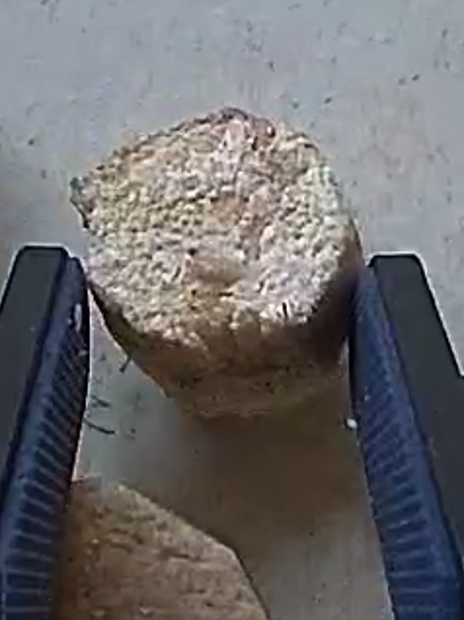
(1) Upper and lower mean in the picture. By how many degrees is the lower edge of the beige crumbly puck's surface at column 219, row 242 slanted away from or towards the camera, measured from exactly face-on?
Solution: 28 degrees towards the camera
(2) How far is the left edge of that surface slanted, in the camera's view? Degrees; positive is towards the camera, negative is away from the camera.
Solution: -10
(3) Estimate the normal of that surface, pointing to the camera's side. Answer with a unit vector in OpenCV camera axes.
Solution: [-0.15, -0.42, -0.89]
